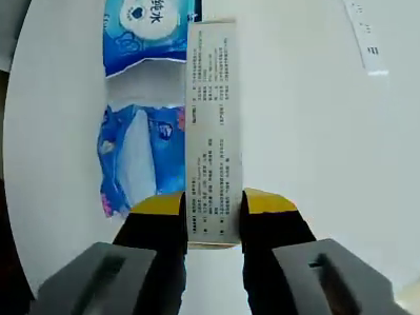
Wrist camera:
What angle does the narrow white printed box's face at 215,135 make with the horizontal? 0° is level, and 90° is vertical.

6°

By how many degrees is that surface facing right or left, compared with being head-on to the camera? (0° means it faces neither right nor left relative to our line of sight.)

2° left

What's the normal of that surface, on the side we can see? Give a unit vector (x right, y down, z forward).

x=-0.07, y=0.04, z=-1.00

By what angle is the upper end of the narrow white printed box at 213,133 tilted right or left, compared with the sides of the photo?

2° left

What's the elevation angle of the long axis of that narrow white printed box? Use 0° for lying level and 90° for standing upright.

1°

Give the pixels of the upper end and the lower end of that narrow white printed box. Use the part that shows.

210,21 and 217,244

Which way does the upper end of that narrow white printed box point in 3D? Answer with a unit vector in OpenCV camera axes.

x=-0.03, y=-1.00, z=-0.04

